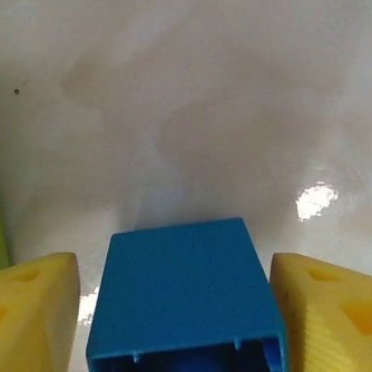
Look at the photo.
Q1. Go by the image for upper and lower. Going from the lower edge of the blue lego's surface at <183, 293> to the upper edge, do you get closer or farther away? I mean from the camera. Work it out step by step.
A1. Normal (right, down, forward): (-0.12, -0.93, -0.36)
Result: Farther away

